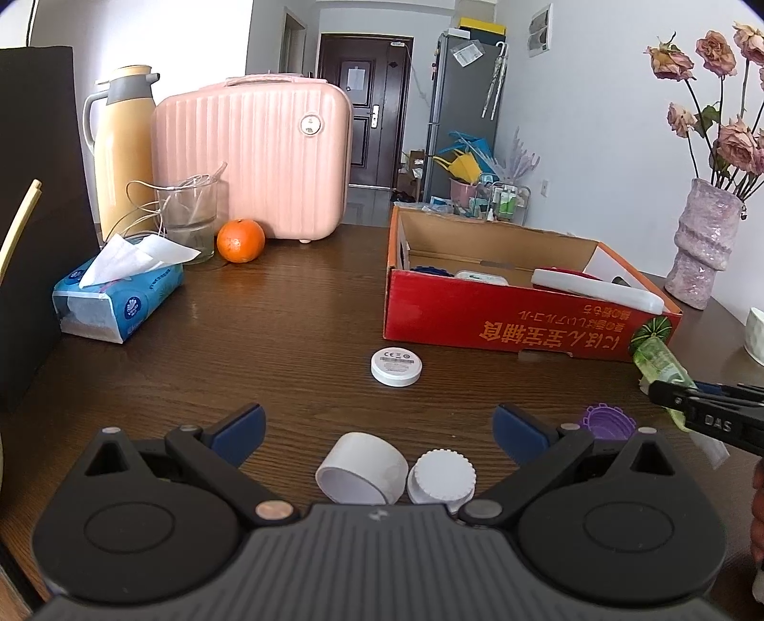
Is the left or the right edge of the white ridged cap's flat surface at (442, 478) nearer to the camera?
Left
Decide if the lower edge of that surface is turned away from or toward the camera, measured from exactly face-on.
Toward
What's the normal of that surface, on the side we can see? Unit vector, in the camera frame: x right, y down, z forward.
[0.10, -0.84, -0.54]
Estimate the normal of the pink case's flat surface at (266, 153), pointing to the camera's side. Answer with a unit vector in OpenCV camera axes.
[0.01, 0.51, -0.86]
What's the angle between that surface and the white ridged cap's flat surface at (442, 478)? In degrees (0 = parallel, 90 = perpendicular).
88°
